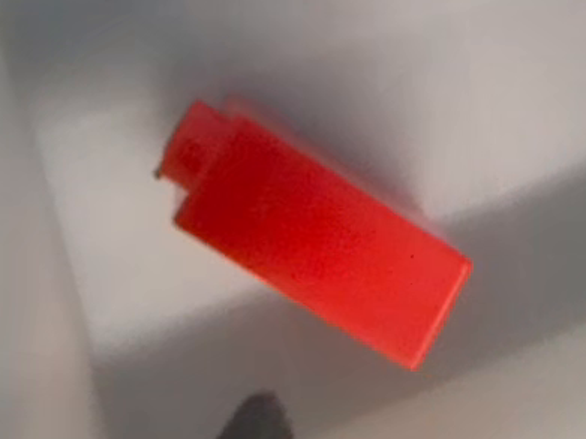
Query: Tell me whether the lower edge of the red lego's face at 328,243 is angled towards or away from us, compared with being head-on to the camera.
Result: away
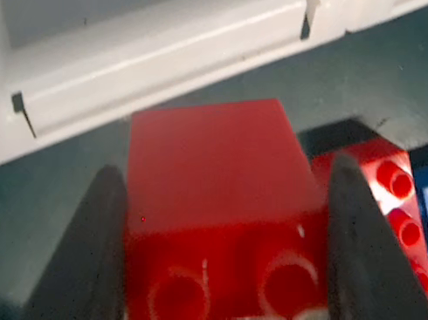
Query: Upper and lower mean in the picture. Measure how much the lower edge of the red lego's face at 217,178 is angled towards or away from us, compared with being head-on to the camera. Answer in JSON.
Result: {"direction": "towards", "degrees": 59}
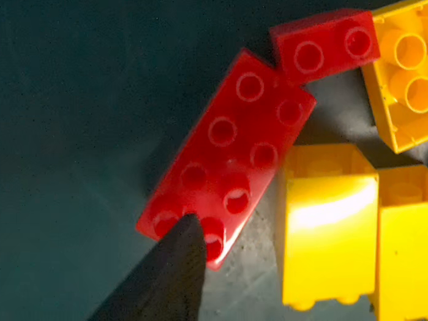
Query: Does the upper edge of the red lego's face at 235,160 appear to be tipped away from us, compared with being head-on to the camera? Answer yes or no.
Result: no
